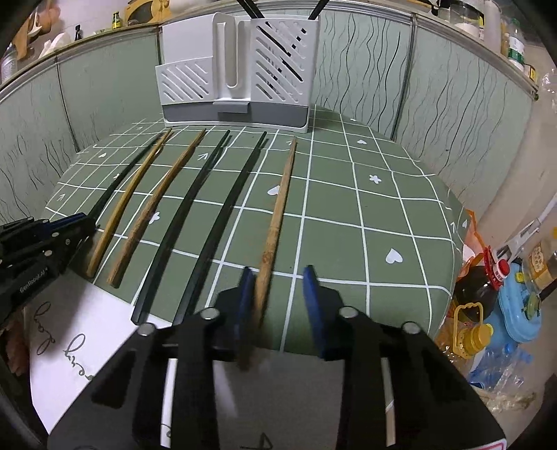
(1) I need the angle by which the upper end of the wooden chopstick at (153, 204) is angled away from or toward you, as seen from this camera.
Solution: Away by 44°
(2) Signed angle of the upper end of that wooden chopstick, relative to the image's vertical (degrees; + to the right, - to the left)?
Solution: 31
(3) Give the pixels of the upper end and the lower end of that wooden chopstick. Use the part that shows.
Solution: (206, 129) and (112, 286)
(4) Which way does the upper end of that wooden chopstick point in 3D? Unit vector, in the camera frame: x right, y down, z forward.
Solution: (0.05, -0.75, 0.66)
